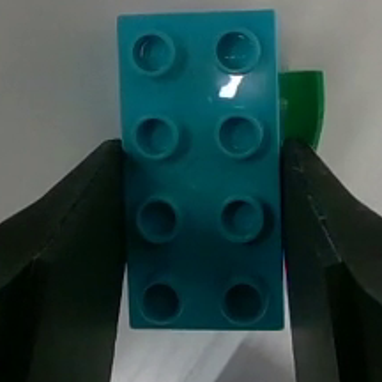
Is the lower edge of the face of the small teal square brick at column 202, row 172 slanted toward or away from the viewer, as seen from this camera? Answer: away from the viewer
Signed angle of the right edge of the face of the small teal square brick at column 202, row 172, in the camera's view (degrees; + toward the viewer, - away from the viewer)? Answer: 4
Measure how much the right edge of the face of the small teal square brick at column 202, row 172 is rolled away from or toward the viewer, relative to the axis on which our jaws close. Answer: 1° toward the viewer
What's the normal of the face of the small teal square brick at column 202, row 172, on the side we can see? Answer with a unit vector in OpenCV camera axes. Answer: x=-0.08, y=0.18, z=-0.98
